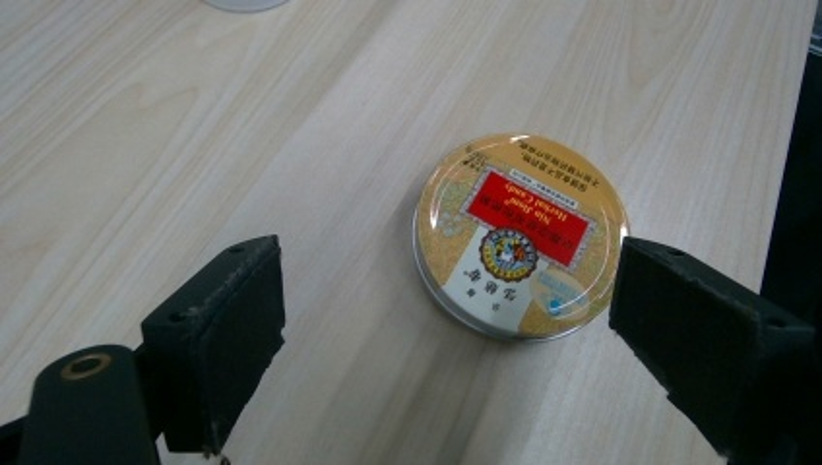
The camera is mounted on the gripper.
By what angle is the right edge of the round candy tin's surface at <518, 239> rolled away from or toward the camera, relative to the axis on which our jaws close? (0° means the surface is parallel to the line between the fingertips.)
Away from the camera by 3 deg.
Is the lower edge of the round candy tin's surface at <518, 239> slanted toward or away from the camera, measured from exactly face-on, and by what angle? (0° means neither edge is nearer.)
Toward the camera by 22 deg.
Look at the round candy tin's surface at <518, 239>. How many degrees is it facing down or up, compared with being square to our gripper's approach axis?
Up by 39 deg.
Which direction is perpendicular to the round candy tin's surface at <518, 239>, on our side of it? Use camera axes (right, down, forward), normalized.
[0.05, -0.37, -0.93]
